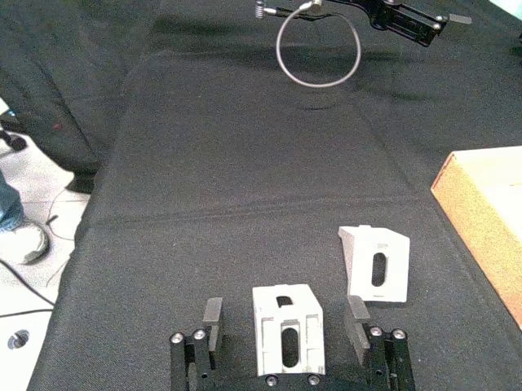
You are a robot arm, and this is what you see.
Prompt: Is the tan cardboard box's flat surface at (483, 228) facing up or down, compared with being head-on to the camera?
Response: Down

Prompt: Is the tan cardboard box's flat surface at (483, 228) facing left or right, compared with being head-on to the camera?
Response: Left

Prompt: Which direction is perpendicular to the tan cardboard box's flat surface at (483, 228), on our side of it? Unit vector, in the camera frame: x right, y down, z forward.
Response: [-0.99, 0.09, -0.09]

